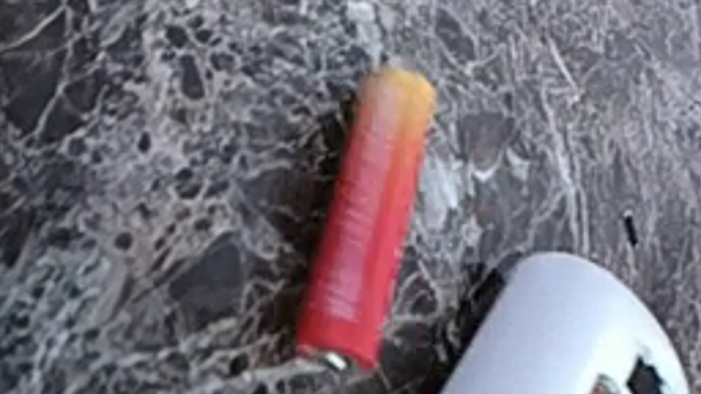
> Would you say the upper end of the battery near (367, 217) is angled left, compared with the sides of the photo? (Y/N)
N
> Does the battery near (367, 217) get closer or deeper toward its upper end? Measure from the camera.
Deeper
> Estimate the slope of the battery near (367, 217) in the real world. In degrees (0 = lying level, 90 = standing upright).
2 deg
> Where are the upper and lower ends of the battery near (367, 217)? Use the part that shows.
(406, 70) and (327, 363)
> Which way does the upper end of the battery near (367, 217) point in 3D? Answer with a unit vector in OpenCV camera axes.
[0.24, -0.86, 0.45]
